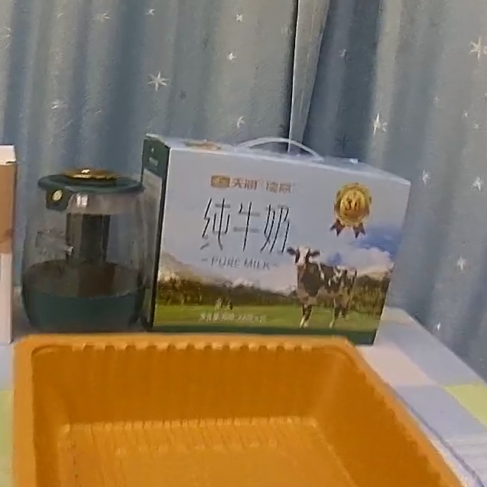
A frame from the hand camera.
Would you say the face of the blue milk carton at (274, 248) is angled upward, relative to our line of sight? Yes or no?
No
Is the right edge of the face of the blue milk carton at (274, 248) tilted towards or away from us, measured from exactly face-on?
Away
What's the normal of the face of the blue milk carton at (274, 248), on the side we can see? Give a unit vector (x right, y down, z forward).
[0.33, 0.25, -0.91]
